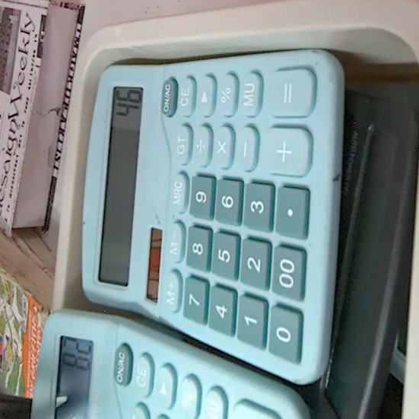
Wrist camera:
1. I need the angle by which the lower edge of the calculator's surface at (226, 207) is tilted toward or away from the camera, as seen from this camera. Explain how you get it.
Normal (right, down, forward): [-0.72, 0.01, -0.69]
Result: Away from the camera by 1°.
